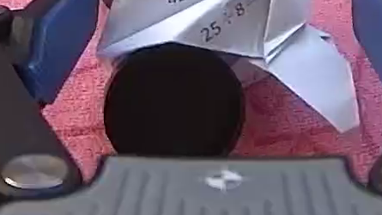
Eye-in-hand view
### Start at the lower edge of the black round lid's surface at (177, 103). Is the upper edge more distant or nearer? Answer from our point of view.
nearer

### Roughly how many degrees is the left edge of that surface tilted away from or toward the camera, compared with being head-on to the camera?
away by 3 degrees

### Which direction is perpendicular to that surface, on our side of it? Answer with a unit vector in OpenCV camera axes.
x=-0.02, y=0.20, z=-0.98

